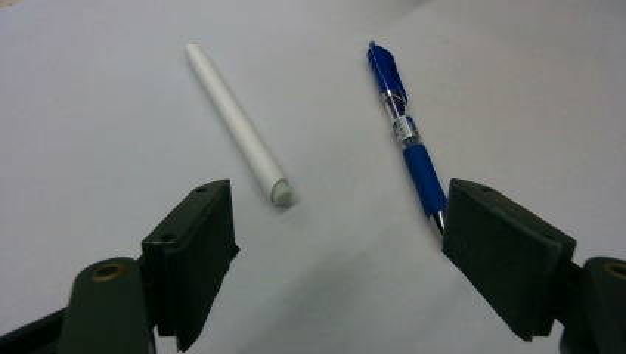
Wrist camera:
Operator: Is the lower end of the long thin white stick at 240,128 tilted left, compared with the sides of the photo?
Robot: No
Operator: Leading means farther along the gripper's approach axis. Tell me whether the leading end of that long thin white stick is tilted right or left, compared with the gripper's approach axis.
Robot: Left
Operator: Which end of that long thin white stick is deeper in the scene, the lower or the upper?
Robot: The upper end
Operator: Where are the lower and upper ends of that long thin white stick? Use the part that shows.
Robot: 285,203 and 189,44
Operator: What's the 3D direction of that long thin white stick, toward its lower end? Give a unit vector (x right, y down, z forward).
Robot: x=0.49, y=0.70, z=-0.53
